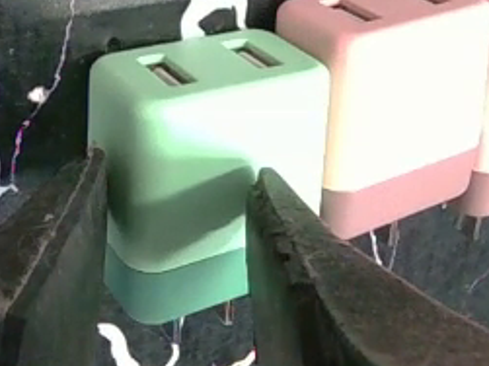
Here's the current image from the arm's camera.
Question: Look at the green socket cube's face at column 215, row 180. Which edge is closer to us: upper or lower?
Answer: The upper edge.

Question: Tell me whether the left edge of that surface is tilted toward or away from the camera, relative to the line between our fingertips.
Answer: Toward the camera.

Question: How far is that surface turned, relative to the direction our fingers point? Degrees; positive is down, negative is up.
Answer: -29

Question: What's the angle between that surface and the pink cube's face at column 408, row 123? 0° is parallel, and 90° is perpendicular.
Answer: 2°.

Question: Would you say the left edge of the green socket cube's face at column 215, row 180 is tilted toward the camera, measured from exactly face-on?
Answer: Yep.

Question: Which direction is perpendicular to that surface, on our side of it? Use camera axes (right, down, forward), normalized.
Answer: [0.54, 0.41, -0.74]

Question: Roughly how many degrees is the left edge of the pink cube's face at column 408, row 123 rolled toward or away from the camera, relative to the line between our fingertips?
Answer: Toward the camera by 28°.

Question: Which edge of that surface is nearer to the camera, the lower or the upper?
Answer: The upper edge.

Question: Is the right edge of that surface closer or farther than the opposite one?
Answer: Farther.

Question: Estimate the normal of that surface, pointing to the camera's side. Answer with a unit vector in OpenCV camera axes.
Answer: [0.53, 0.45, -0.72]

